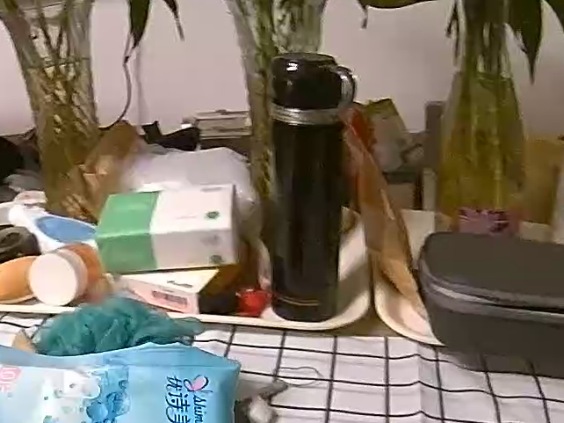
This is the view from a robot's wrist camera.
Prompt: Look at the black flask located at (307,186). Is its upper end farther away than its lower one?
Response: no

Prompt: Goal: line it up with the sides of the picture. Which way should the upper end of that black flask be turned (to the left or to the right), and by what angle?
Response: turn it left by 3 degrees

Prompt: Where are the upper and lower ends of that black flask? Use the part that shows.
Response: (312,53) and (296,320)

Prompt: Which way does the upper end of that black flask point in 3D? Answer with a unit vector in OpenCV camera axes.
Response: x=0.06, y=-0.92, z=-0.39

